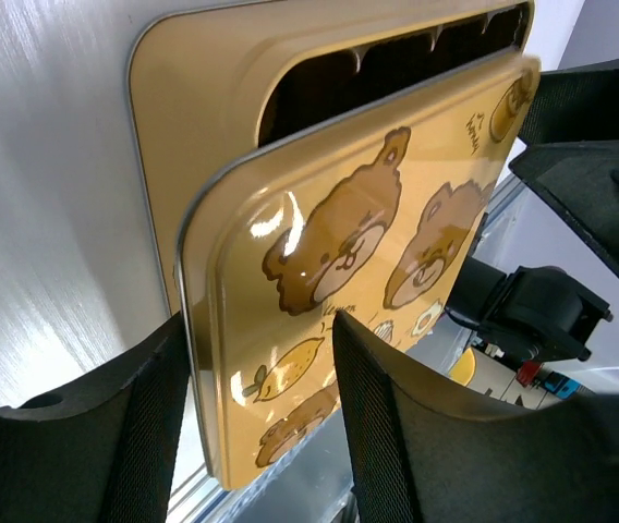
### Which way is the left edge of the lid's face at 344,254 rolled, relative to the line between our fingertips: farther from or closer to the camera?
closer

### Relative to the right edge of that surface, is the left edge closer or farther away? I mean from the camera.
closer

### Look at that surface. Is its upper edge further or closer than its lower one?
closer

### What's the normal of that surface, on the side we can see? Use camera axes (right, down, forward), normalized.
(0.71, 0.49, -0.51)

